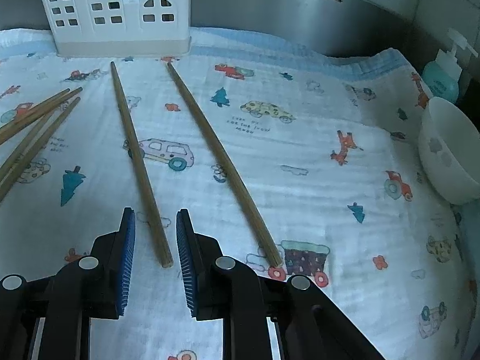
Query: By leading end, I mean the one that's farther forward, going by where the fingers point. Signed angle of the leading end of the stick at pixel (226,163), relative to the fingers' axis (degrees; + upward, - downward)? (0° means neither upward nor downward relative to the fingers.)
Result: 32
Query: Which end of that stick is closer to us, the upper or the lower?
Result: Lower.
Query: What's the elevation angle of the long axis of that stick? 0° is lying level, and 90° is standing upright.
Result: 0 deg.
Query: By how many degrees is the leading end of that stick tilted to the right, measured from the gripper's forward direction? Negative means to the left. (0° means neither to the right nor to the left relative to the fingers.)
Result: -16
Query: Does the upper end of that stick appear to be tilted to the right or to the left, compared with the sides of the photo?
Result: Left.
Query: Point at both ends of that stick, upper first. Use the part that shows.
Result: (166,64) and (277,266)
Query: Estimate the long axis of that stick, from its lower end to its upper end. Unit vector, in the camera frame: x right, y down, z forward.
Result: [-0.43, -0.77, 0.47]
